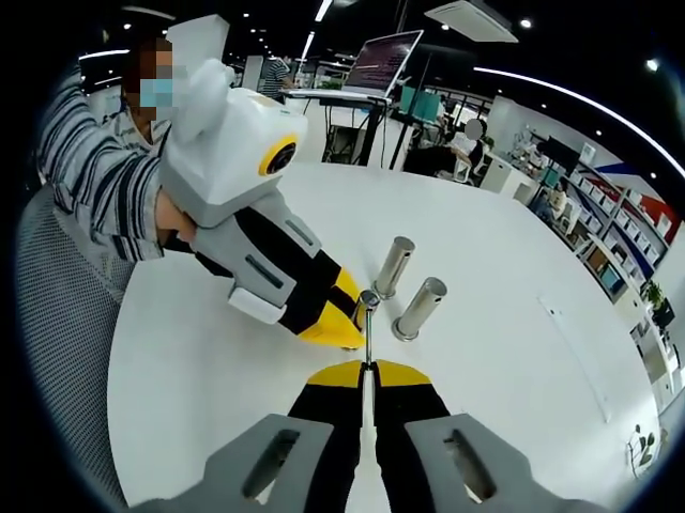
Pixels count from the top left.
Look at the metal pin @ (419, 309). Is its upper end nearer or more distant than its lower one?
nearer

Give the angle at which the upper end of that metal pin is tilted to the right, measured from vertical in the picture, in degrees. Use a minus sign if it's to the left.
36

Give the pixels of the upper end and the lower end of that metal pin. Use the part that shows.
(439, 280) and (397, 337)

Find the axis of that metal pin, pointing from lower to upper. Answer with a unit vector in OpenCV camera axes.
x=0.22, y=-0.75, z=-0.63

